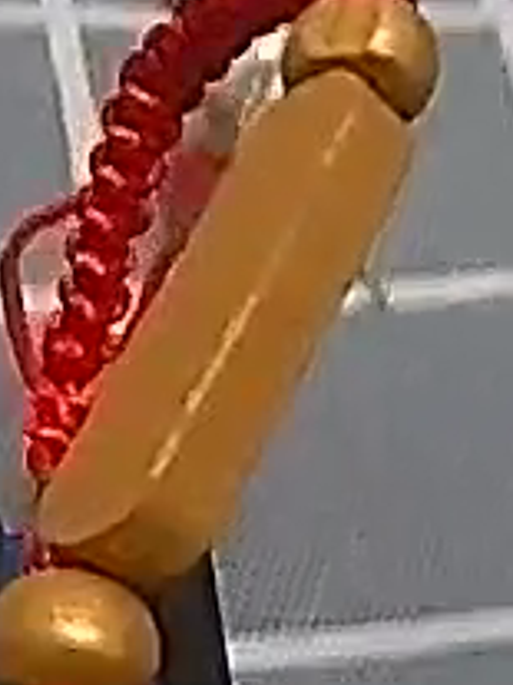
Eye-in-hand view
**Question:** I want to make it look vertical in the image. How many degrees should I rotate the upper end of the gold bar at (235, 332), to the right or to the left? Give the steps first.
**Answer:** Ends: upper (365, 76); lower (102, 586)
Result: turn it left by 27 deg

